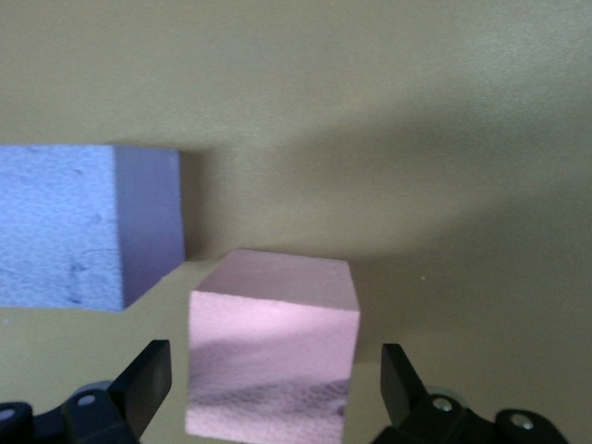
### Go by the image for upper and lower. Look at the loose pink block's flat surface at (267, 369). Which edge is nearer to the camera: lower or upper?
upper

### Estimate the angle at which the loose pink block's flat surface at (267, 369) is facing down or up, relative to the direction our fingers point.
5 deg down

